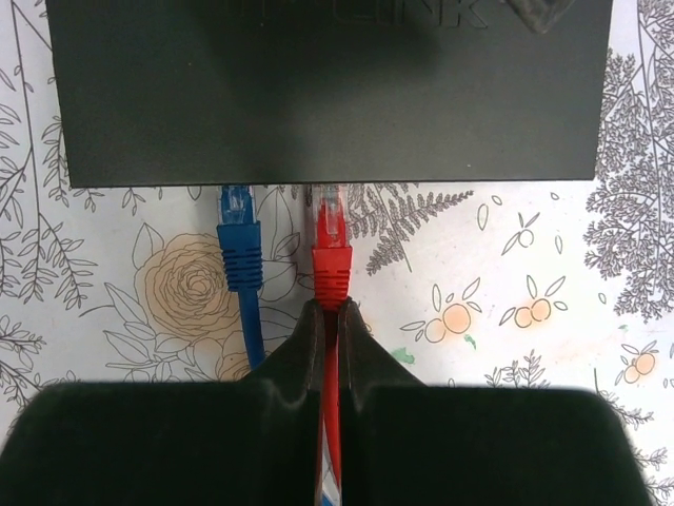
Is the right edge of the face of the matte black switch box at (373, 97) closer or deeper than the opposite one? deeper
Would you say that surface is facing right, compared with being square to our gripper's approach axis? yep
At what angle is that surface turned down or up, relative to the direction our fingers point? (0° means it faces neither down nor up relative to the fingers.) 39 deg up
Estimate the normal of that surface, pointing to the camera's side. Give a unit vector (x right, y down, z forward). [0.13, 0.19, -0.97]
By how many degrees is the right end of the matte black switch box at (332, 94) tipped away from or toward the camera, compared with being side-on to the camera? 10 deg away from the camera
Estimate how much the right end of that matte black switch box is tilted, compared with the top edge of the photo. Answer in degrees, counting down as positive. -1
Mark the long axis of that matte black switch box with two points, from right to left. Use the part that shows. (611, 92) and (51, 99)
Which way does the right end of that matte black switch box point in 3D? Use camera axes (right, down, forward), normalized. [0.99, -0.06, 0.12]
